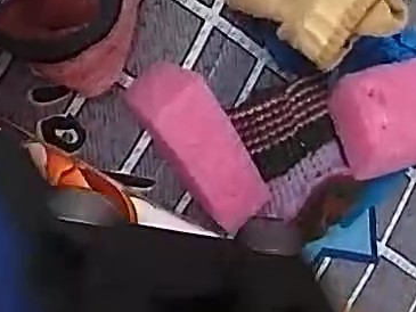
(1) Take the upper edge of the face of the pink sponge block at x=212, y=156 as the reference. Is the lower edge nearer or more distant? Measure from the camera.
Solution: More distant.
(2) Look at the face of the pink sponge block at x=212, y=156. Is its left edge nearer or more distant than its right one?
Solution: Nearer.
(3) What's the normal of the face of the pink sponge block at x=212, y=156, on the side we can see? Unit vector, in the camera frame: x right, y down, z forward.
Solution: x=0.47, y=0.28, z=-0.84
